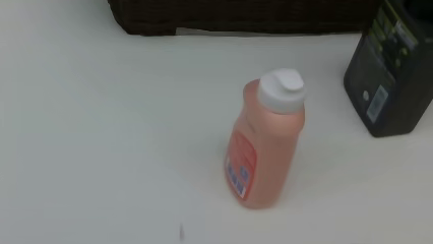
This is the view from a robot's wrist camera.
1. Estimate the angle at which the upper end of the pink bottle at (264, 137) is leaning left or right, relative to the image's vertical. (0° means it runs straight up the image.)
right by 15°
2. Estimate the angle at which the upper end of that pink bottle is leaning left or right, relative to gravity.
left by 3°
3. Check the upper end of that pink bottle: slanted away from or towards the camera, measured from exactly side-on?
towards the camera
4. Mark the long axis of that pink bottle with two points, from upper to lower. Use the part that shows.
(282, 67) and (246, 206)
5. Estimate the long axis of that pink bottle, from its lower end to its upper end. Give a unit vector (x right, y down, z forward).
(0.13, -0.73, -0.67)
